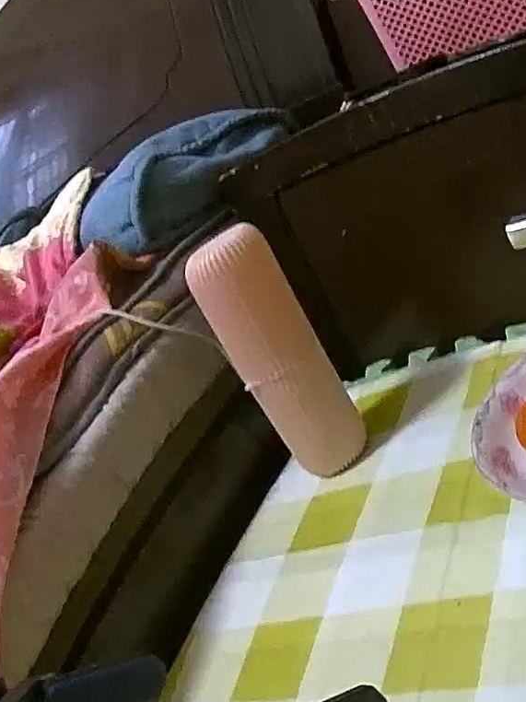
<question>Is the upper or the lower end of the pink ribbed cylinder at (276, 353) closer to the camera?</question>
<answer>the upper end</answer>
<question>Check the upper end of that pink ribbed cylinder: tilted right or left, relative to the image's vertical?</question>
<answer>left</answer>
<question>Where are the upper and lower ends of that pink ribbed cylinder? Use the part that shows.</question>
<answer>(210, 239) and (348, 465)</answer>
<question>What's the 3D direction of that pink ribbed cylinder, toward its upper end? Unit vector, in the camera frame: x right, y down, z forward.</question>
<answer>[-0.53, -0.79, -0.30]</answer>
